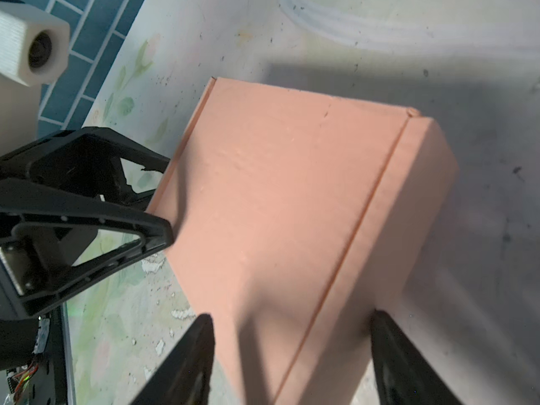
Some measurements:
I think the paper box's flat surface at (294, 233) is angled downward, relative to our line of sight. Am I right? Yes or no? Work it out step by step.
Normal (right, down, forward): [-0.69, -0.27, -0.67]
Result: no
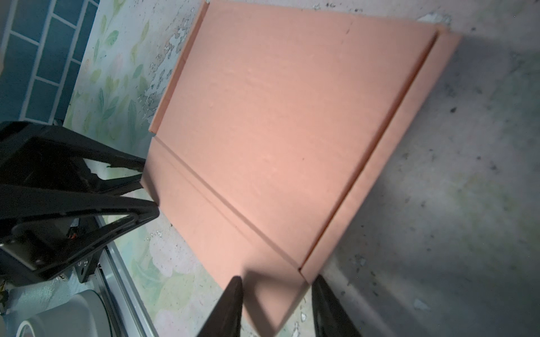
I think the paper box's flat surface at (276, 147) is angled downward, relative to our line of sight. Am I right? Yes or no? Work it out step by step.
Normal (right, down, forward): [-0.51, -0.16, -0.84]
Result: no
